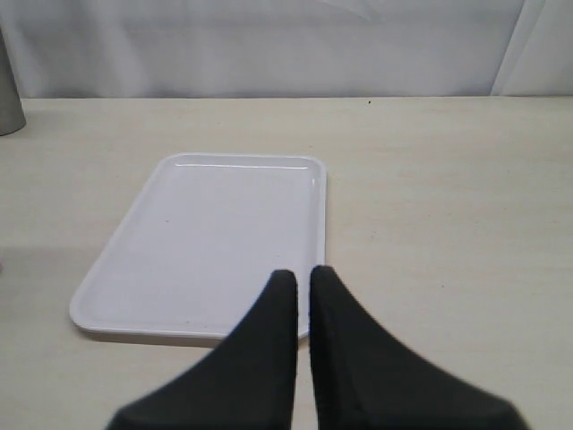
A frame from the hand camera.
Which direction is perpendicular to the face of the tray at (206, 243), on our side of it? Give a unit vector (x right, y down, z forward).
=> x=0.00, y=-0.81, z=-0.59
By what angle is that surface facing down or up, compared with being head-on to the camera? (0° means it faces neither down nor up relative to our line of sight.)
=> 51 degrees up
